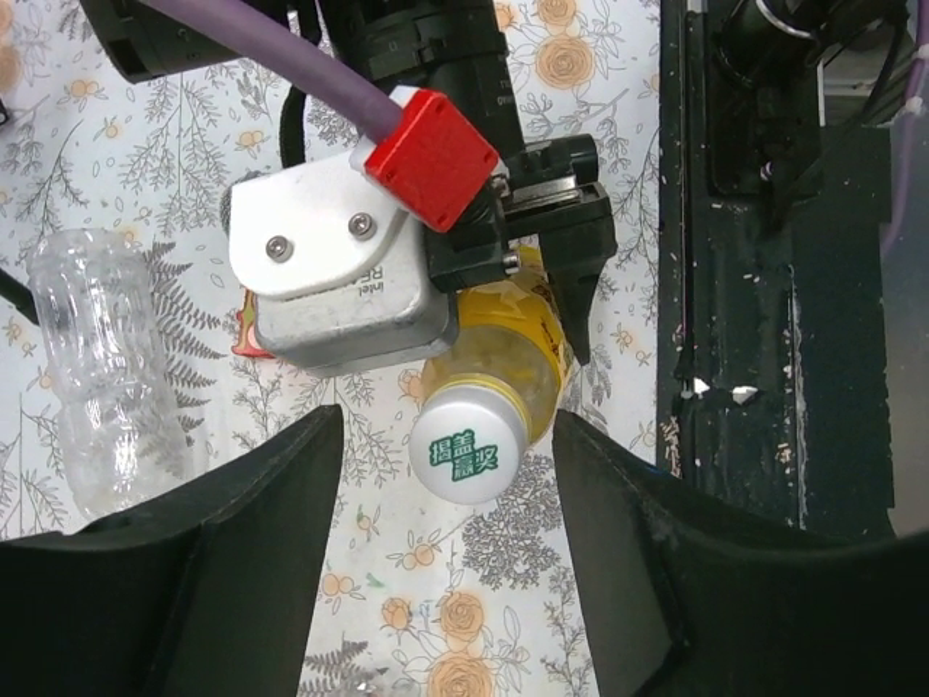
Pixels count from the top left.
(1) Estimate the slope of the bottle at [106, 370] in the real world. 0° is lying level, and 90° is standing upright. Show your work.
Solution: Ends: lower [133, 507]; upper [79, 229]
Axis, upper to lower (right, down, forward): [0.24, 0.97, -0.08]
Up: [-0.02, -0.13, -0.99]
Result: 3°
